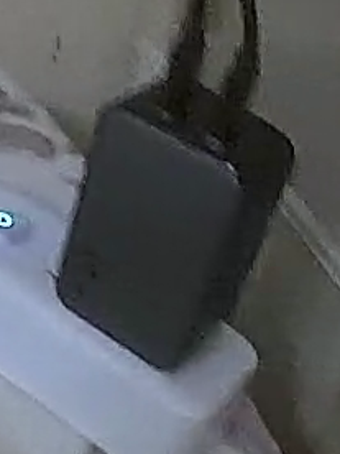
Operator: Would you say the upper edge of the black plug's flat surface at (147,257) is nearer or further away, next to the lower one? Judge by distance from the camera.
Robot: nearer
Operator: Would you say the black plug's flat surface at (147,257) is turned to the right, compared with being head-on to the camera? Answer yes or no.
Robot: no
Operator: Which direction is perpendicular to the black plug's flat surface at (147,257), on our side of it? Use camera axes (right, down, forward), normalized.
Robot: [-0.39, 0.39, -0.83]
